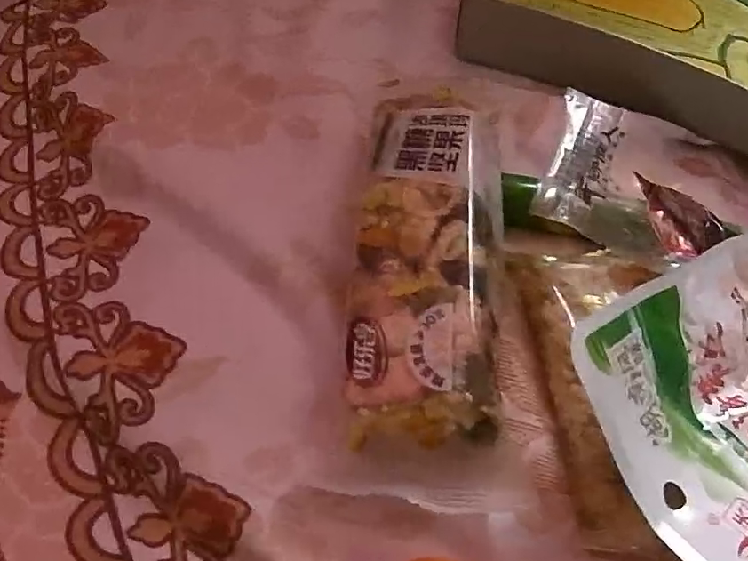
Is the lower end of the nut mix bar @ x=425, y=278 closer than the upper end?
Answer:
yes
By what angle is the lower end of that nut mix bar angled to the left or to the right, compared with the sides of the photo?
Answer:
6 degrees left
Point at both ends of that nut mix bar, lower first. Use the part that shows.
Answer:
x=407, y=450 and x=444, y=107
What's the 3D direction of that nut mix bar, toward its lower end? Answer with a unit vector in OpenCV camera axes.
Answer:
(-0.12, 0.84, -0.52)
